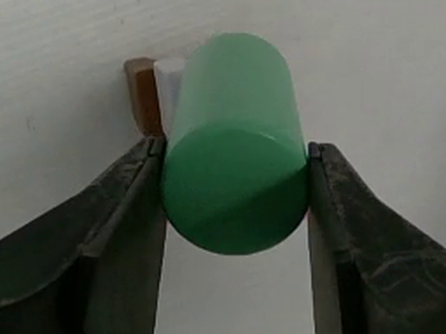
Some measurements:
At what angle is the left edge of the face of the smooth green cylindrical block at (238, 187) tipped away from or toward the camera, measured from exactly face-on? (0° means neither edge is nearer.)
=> 2 degrees toward
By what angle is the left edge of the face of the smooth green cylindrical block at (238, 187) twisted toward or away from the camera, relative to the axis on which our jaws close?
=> 4 degrees toward
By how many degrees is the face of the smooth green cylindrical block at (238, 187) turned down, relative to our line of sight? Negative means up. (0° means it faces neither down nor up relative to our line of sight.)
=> 26
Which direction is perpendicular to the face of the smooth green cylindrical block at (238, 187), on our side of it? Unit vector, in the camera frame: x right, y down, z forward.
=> x=0.01, y=0.41, z=-0.91
